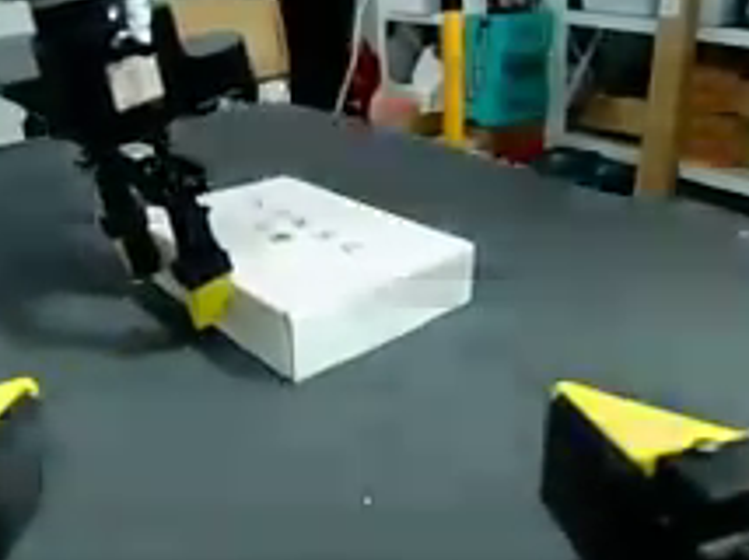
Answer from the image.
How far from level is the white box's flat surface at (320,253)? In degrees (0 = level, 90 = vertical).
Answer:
1 degree
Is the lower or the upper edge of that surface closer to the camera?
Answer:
the lower edge
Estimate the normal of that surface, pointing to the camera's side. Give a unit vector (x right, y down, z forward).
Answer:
(0.01, -0.90, -0.44)
